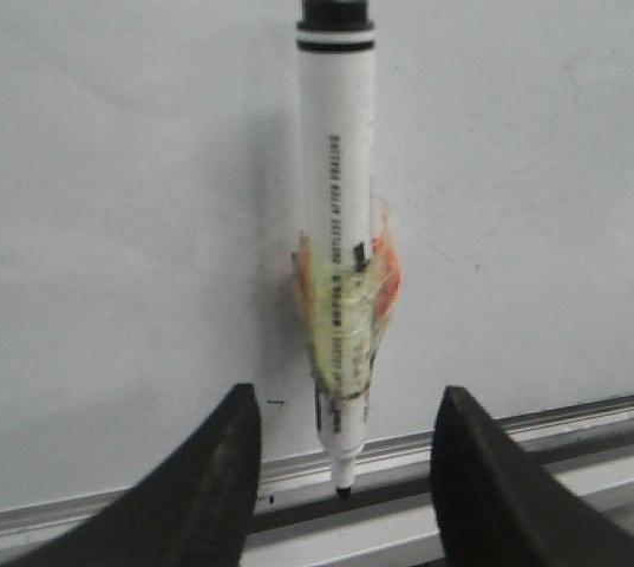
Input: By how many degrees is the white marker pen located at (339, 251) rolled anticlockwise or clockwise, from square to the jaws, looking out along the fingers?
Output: Anticlockwise by 3 degrees
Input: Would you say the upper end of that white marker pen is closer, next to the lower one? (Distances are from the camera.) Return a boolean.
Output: True
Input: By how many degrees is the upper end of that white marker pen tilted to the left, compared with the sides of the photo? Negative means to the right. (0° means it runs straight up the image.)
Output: 1
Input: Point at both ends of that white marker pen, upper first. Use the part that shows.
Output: (334, 0) and (343, 497)
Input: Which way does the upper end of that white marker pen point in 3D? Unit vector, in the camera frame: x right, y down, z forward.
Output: (-0.04, -0.86, -0.50)
